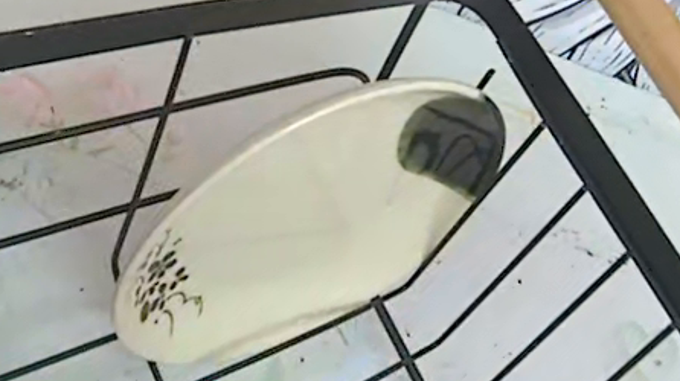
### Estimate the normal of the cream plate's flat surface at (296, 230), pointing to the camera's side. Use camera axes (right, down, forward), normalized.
(0.44, 0.77, -0.46)

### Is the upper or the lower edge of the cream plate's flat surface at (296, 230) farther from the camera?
the lower edge

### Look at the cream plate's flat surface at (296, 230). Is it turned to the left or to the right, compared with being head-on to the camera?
to the right

